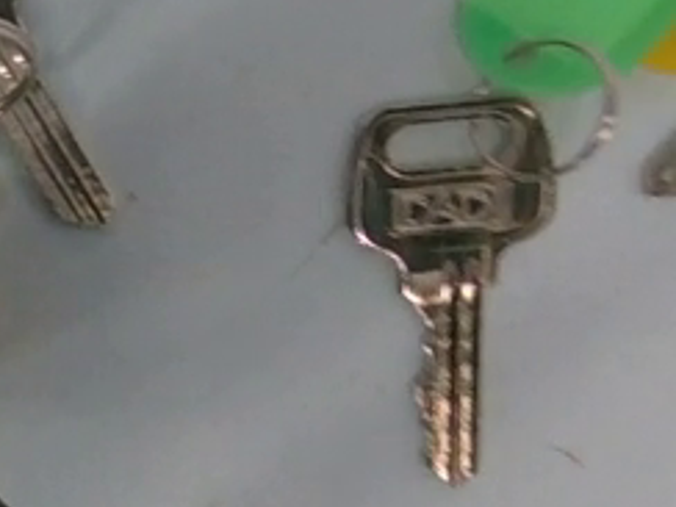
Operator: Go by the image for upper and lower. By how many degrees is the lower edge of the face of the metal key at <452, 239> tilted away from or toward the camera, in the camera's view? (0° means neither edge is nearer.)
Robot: 5° away from the camera
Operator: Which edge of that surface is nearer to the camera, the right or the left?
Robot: The left edge
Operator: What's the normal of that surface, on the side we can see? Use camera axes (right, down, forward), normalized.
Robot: x=0.29, y=0.09, z=-0.95
